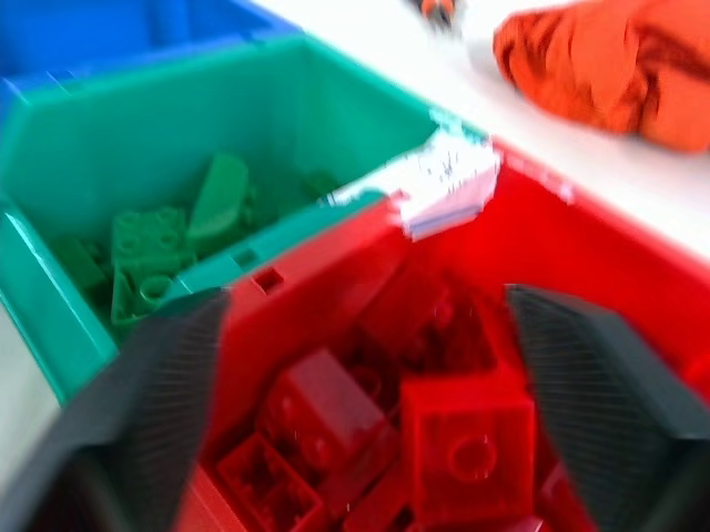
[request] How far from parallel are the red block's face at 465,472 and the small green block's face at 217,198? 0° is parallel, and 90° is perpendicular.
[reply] 32°.
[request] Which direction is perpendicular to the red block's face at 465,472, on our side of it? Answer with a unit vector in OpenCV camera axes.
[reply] [0.02, -0.13, -0.99]
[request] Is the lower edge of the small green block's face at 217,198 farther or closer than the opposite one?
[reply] Closer.
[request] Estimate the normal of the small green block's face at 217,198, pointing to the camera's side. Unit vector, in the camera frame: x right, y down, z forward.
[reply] [0.12, -0.63, -0.77]
